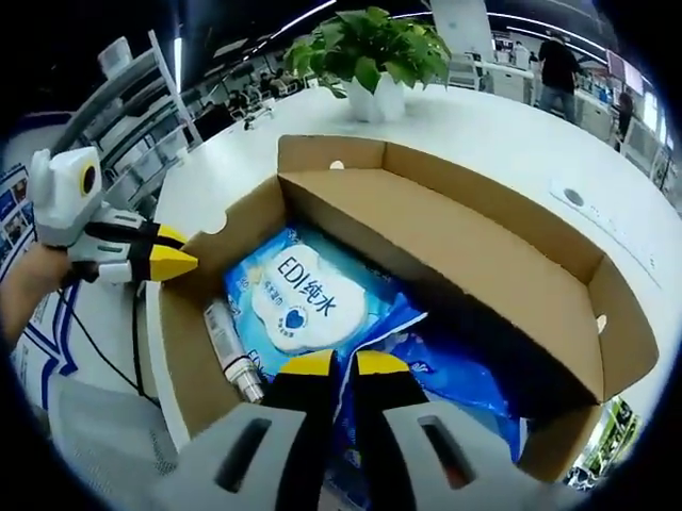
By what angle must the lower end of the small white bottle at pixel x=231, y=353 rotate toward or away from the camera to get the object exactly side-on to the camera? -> turn it 33 deg away from the camera
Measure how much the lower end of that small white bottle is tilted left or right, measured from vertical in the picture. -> 25 deg right
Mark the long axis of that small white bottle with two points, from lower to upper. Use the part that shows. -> x=258, y=402 and x=210, y=301
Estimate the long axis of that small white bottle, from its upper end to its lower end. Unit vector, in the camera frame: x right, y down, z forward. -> [0.62, 0.53, -0.57]
